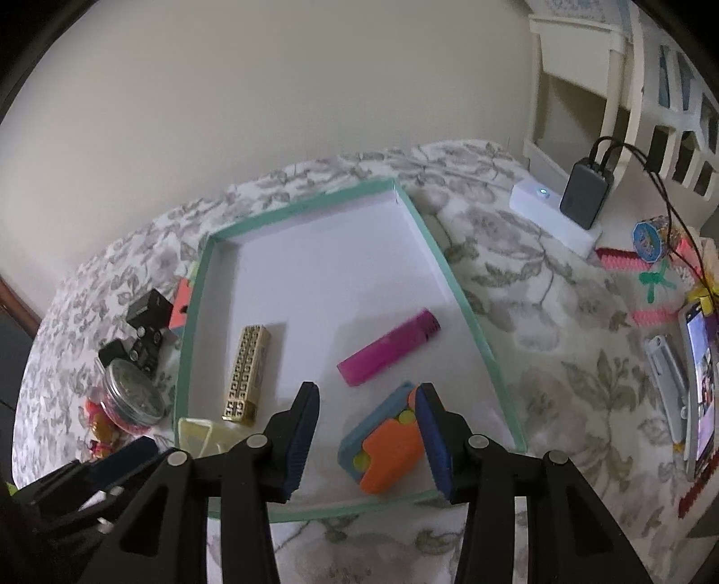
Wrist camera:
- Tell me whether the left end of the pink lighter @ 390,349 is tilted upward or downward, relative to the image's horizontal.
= down
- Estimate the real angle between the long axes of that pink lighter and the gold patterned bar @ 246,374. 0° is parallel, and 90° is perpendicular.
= 57 deg
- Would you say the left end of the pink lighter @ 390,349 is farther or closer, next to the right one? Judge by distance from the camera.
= closer
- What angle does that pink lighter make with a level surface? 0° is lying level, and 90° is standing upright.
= 2 deg
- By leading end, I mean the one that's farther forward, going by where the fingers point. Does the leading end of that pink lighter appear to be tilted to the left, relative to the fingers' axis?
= no
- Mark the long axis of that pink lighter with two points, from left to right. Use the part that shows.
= 343,378 and 436,318
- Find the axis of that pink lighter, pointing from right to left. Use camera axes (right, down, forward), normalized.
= (-0.84, 0.51, -0.17)
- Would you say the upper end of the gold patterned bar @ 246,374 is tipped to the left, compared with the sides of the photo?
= no
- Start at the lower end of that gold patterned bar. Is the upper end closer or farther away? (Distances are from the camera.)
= farther away
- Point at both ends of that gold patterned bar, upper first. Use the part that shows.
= 257,324 and 238,423
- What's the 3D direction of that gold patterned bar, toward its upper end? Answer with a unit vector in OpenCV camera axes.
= (0.04, -0.80, 0.60)
